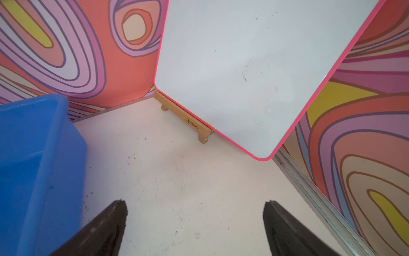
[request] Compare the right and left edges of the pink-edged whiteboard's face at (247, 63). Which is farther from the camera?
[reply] Left
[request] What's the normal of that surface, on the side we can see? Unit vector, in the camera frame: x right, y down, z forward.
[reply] x=-0.53, y=0.22, z=-0.82
